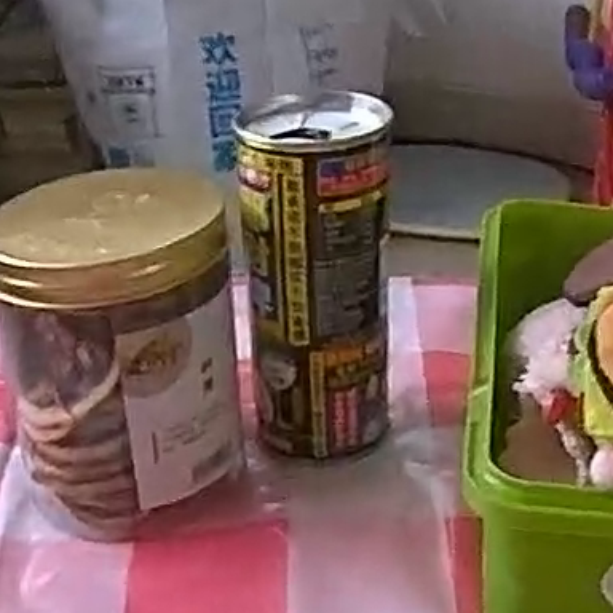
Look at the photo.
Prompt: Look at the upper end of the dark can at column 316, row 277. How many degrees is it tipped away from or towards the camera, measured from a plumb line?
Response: 0°

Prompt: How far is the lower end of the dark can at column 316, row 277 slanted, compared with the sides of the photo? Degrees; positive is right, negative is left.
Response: 2

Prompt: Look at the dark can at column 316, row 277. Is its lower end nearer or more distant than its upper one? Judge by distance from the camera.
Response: more distant

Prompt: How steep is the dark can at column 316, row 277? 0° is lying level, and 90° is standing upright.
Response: 89°

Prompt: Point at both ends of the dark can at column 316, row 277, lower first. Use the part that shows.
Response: column 324, row 460 and column 309, row 95

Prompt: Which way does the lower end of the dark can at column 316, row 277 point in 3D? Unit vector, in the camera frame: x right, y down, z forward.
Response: x=0.05, y=0.88, z=0.48

